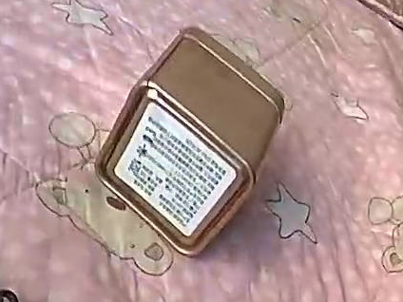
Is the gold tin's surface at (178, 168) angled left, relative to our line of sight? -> Yes
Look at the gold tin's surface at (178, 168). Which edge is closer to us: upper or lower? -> Upper
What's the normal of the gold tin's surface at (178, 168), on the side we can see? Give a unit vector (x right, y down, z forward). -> (-0.32, 0.46, -0.82)
